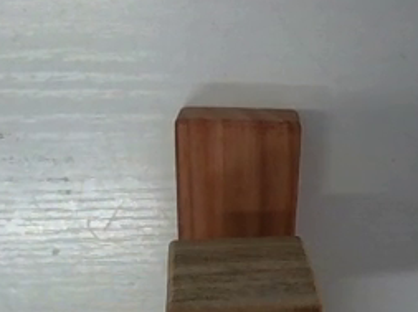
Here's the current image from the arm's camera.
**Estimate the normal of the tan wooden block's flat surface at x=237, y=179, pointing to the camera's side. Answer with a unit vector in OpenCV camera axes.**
x=-0.05, y=0.23, z=-0.97

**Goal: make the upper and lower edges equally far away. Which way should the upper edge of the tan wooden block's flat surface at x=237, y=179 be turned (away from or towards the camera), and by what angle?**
Turn it 15 deg away from the camera

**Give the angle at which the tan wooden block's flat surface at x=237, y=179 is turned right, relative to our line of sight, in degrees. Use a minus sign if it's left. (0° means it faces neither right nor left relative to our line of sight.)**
-1

